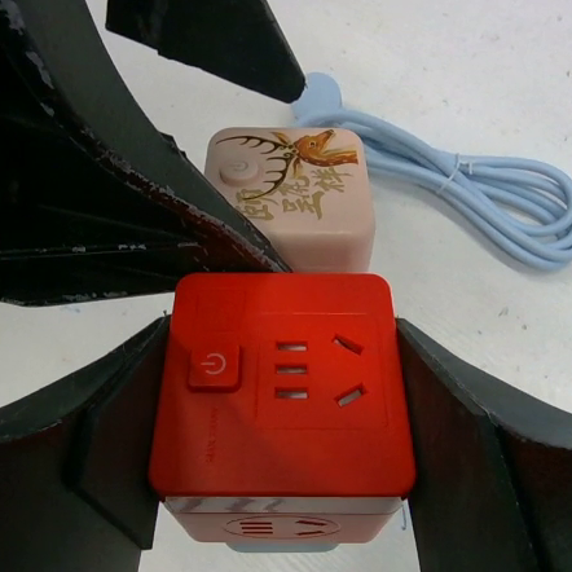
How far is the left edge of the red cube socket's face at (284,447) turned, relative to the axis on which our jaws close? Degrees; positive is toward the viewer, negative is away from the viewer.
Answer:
1
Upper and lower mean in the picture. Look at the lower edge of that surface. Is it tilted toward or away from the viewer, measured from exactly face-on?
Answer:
Toward
